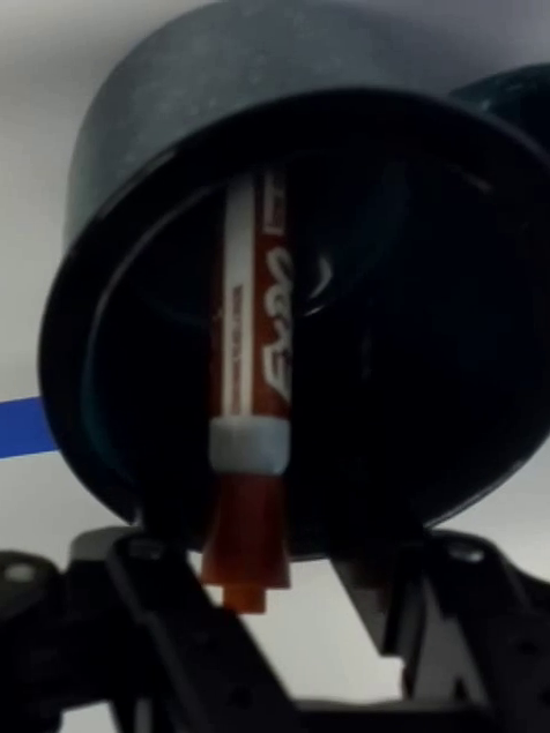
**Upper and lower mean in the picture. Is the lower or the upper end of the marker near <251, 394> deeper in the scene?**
the upper end

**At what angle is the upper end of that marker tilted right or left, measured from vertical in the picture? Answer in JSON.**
{"direction": "right", "degrees": 1}

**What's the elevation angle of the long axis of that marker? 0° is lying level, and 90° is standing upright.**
44°

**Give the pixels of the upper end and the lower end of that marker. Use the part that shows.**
<257, 171> and <246, 614>

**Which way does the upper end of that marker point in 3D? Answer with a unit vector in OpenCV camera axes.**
x=0.01, y=-0.99, z=0.17

